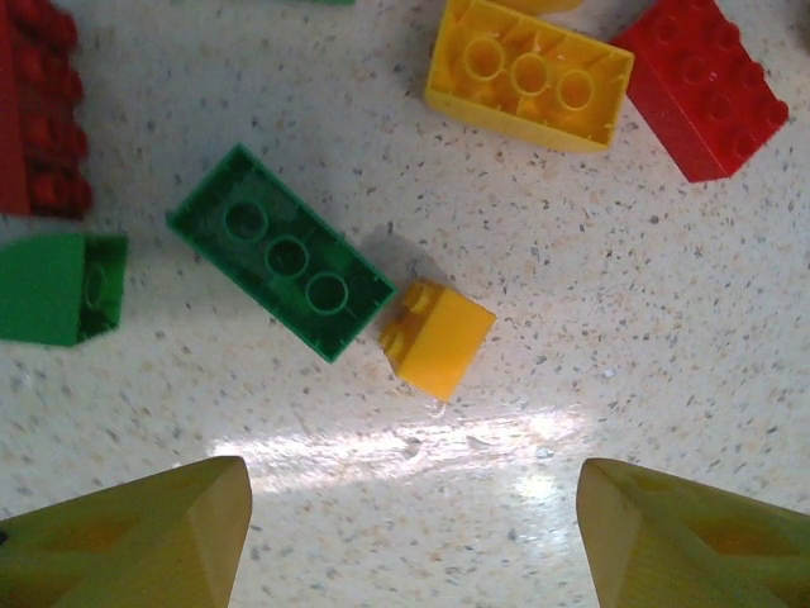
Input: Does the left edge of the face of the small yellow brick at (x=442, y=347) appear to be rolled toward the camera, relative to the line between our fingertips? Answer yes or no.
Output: Yes.
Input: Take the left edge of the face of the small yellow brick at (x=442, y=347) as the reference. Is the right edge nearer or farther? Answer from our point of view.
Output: Farther.
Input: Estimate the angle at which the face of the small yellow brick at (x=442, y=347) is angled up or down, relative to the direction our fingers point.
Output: Up by 21 degrees.
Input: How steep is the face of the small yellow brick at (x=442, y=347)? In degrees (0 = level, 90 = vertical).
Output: 2 degrees.
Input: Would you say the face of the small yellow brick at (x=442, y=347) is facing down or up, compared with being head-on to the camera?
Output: Down.
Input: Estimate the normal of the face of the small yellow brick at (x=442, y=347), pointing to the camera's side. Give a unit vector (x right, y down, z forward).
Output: (0.15, 0.10, -0.98)
